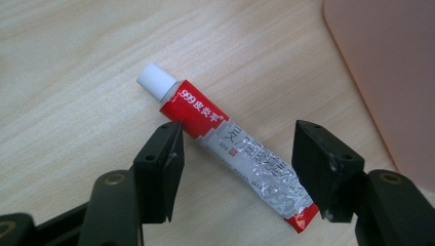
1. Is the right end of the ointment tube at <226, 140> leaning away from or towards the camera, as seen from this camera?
away
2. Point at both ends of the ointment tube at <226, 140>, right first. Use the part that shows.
<315, 216> and <143, 70>
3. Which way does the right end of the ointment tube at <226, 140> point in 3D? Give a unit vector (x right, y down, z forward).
(0.74, 0.64, 0.21)
